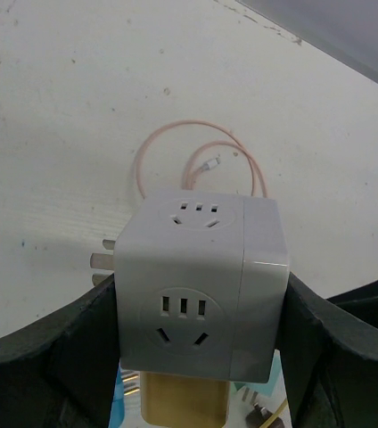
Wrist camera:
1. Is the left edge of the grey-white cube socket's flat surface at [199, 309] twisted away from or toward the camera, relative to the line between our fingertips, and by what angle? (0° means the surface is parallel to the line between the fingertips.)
away from the camera by 4°
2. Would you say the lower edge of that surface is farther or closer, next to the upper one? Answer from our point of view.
farther
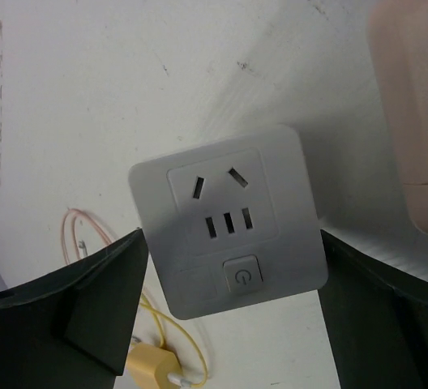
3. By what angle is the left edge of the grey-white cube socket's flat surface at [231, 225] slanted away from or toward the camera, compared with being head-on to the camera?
away from the camera by 1°
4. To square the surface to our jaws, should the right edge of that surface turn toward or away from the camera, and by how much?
0°
